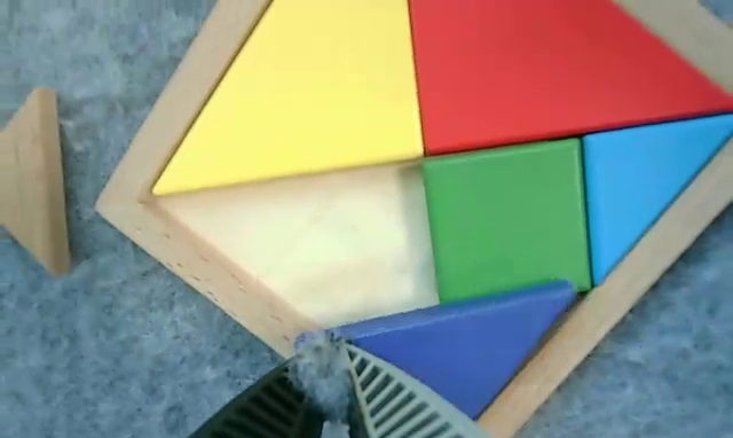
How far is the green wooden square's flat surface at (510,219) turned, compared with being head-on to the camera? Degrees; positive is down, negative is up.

4

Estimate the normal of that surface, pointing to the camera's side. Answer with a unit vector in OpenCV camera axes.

[-0.14, 0.06, -0.99]

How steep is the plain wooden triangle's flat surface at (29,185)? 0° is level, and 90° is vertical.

6 degrees

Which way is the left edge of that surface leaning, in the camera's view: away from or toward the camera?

away from the camera

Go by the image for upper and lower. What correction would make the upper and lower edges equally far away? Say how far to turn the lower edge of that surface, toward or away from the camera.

0 degrees

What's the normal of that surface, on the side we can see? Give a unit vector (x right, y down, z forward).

[-0.10, 0.03, -0.99]

